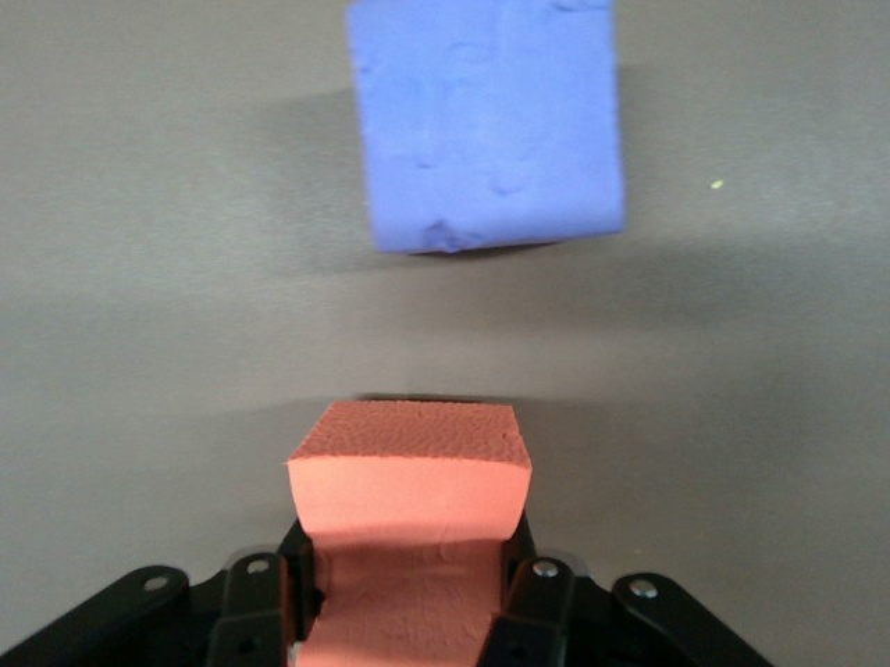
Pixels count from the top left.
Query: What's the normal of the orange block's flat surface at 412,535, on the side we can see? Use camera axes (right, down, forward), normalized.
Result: (-0.01, 0.15, -0.99)
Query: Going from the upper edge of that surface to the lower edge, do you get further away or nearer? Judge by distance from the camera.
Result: Further away.
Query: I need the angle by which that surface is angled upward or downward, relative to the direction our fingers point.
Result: Downward by 4°.
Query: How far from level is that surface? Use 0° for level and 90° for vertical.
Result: 2°.
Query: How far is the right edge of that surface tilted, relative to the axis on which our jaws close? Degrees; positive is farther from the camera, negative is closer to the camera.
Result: 0
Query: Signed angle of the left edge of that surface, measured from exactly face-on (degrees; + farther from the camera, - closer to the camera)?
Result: 4
